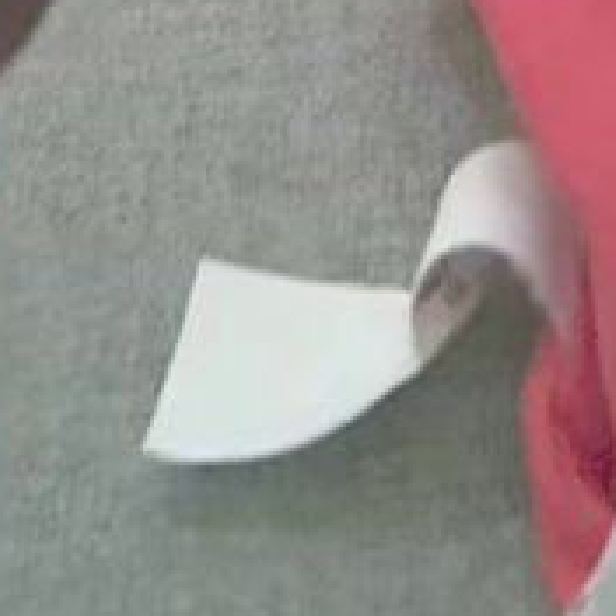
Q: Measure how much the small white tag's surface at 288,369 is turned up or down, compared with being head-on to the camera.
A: 32° up
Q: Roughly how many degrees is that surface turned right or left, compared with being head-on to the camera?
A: 11° left
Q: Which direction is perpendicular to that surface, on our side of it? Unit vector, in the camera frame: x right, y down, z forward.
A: [-0.15, -0.54, -0.83]
